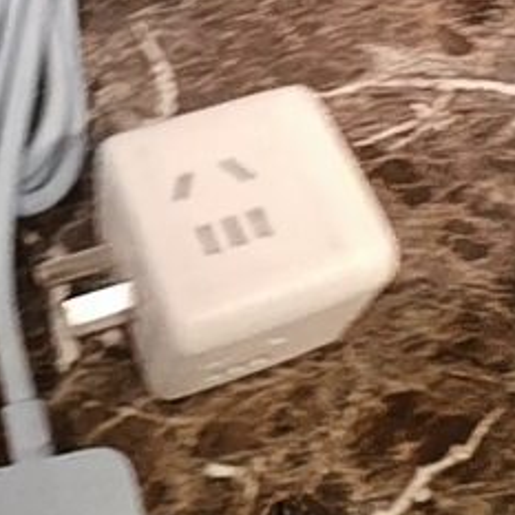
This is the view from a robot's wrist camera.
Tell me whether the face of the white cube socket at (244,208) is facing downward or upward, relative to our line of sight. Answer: upward
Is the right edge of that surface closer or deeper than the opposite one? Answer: deeper
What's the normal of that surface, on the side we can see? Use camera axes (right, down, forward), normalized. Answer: [0.20, -0.40, -0.89]
